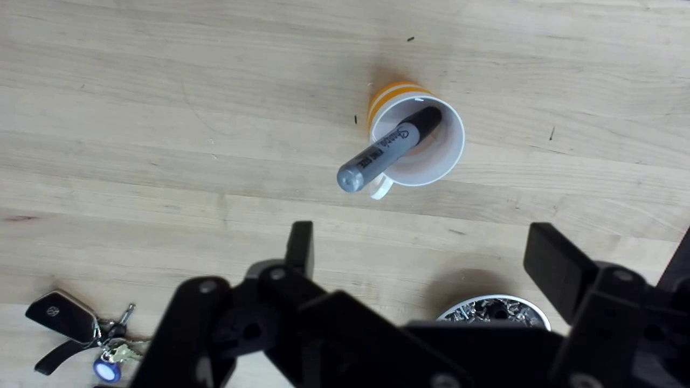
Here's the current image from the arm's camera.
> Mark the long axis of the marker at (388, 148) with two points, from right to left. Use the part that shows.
(439, 109) and (339, 185)
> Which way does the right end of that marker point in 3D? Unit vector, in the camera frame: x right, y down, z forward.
[0.57, -0.46, 0.68]
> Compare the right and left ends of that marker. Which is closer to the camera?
left
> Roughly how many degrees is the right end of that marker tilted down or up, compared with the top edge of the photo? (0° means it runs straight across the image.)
38 degrees up
